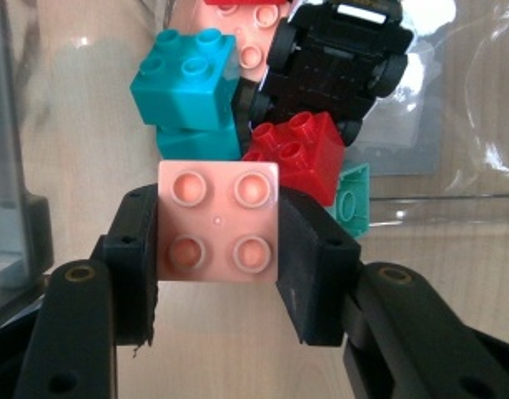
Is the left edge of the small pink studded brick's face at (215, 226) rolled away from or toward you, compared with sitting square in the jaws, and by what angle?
Away from me by 3°.
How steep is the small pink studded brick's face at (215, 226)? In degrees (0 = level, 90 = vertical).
11°.
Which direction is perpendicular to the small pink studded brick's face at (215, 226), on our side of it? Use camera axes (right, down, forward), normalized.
x=0.16, y=0.03, z=-0.99
